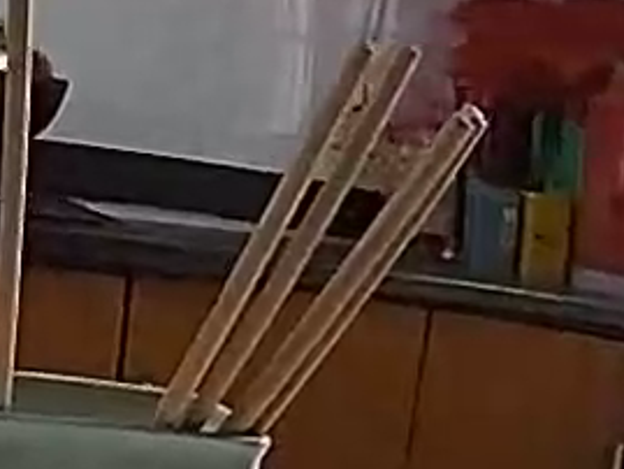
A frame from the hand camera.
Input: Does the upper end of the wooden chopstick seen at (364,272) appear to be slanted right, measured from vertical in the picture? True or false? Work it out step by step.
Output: Ends: upper (478,110); lower (243,432)
Result: true
